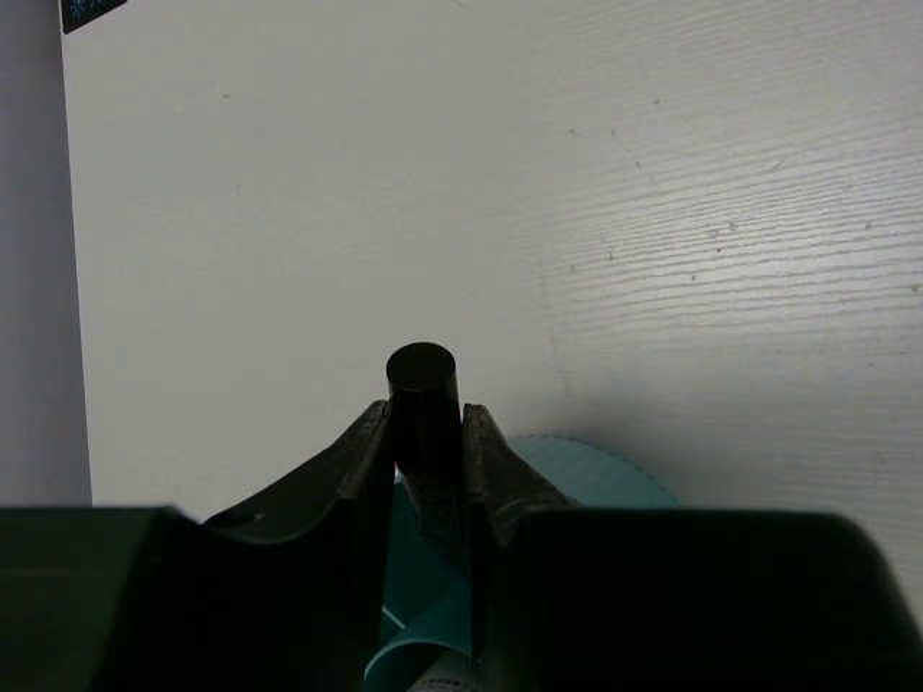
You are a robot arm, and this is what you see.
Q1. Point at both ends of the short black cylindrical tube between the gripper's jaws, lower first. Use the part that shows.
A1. (x=446, y=575) and (x=415, y=343)

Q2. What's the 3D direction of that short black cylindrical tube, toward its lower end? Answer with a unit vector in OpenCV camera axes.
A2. x=0.06, y=0.81, z=0.58

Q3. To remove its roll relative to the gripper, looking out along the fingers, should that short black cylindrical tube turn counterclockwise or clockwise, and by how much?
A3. turn it clockwise by 4 deg

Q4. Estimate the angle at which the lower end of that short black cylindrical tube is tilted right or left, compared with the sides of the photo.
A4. right by 7 deg

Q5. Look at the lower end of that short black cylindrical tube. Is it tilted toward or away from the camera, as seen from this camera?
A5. away

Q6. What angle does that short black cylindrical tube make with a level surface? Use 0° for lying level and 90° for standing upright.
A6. 32 deg

